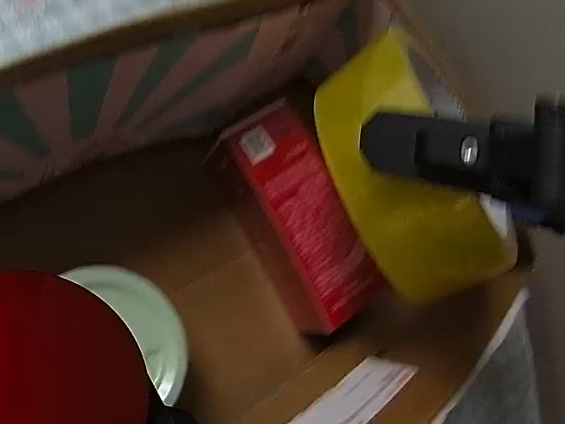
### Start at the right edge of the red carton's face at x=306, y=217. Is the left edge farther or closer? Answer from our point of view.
Closer.

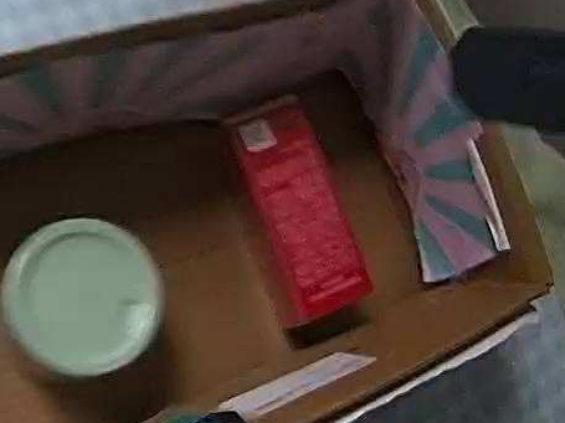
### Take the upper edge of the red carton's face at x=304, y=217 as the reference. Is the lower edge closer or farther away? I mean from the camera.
Closer.

